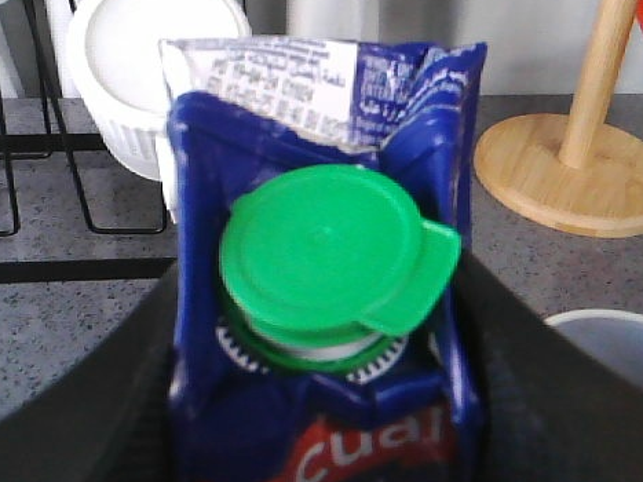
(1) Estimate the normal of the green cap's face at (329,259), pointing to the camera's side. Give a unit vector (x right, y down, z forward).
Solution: x=-0.05, y=-0.48, z=-0.87
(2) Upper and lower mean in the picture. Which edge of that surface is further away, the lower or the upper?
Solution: Upper
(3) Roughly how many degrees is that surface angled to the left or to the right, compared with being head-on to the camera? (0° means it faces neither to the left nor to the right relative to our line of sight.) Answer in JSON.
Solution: {"direction": "left", "degrees": 3}
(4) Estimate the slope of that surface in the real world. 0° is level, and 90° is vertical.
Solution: 17 deg
